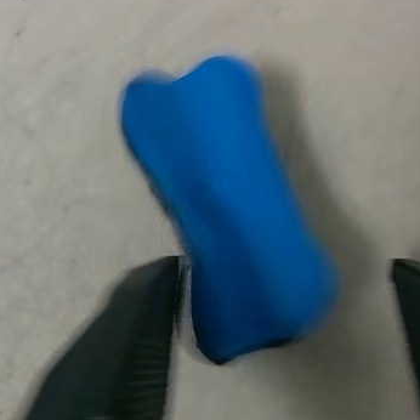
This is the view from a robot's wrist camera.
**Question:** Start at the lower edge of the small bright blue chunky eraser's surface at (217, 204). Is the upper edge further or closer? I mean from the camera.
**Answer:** Further

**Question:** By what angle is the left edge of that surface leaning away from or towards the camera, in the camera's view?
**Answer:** 20° away from the camera

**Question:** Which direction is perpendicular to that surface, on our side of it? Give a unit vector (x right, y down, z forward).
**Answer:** (-0.34, -0.21, -0.92)

